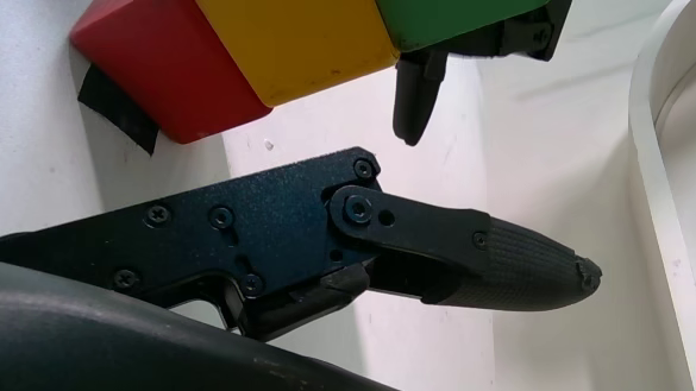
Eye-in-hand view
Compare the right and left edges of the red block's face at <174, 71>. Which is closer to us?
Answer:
right
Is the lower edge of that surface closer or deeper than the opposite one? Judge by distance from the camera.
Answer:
deeper
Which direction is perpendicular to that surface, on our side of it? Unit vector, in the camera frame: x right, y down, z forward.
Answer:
x=-0.14, y=0.71, z=-0.69
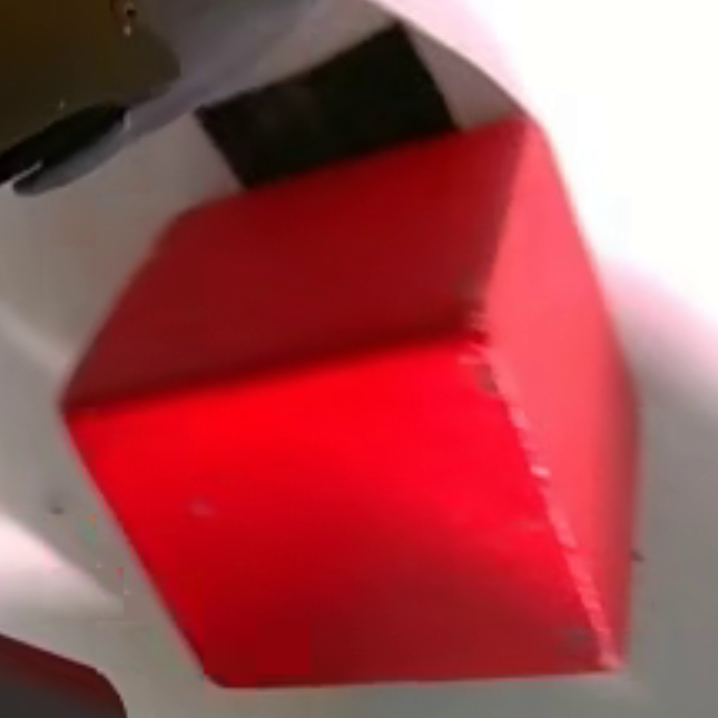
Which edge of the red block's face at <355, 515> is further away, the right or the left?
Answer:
left
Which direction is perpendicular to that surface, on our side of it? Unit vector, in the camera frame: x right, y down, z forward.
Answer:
x=-0.17, y=0.58, z=-0.80
